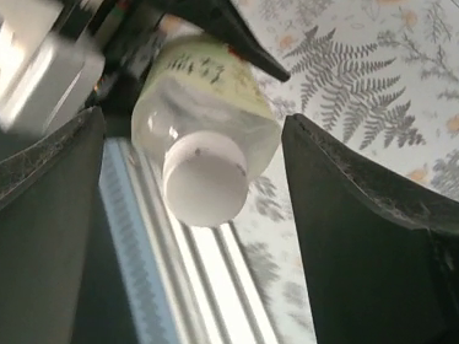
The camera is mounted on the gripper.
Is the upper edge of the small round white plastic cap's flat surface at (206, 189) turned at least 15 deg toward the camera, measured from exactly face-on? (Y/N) Y
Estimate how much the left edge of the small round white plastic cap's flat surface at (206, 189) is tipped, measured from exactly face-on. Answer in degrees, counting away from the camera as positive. -6
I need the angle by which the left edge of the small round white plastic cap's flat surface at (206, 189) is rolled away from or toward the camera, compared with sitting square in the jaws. toward the camera by 4 deg
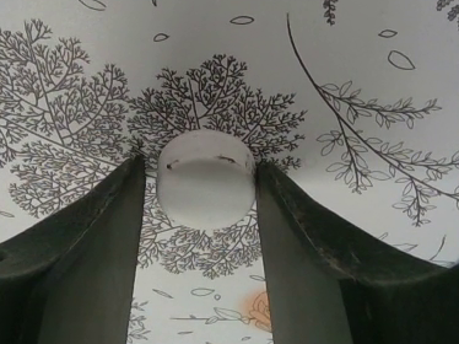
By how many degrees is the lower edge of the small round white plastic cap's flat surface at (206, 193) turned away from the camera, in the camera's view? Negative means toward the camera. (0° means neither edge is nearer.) 41
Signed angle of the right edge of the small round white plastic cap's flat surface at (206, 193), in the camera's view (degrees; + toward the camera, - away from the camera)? -3
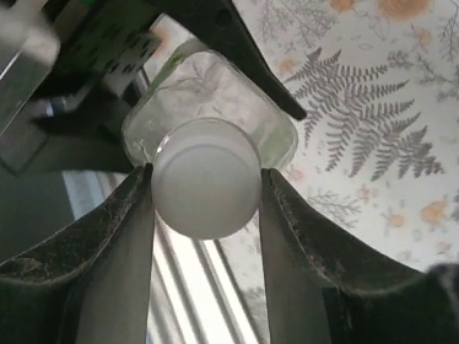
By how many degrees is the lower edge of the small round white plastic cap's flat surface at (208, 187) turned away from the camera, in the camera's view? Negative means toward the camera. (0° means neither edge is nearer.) 13
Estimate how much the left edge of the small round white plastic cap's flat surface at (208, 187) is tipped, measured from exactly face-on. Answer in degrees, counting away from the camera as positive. -5
